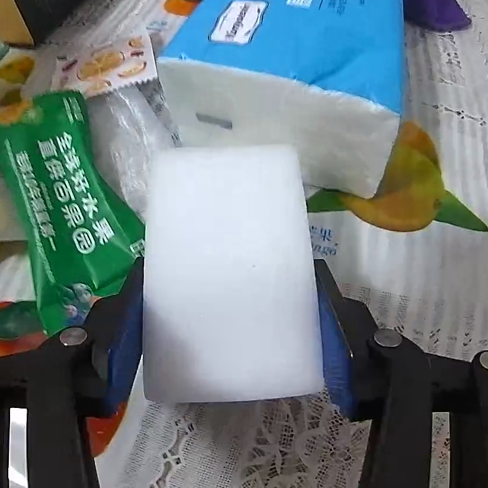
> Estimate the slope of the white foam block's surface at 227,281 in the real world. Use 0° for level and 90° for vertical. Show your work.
Normal (right, down, forward): [0.04, -0.29, -0.96]
Up: [-0.02, -0.37, -0.93]
Result: 6 deg
